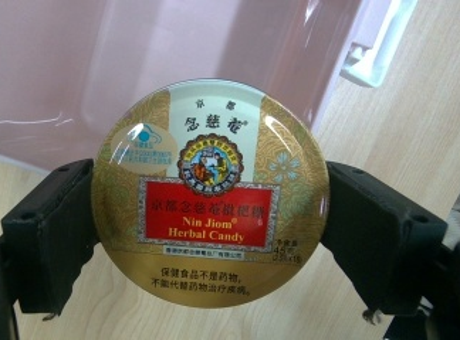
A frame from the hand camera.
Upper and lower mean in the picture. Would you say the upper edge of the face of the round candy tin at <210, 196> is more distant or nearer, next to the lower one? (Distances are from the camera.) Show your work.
Normal (right, down, forward): (0.10, 0.21, -0.97)
Result: nearer
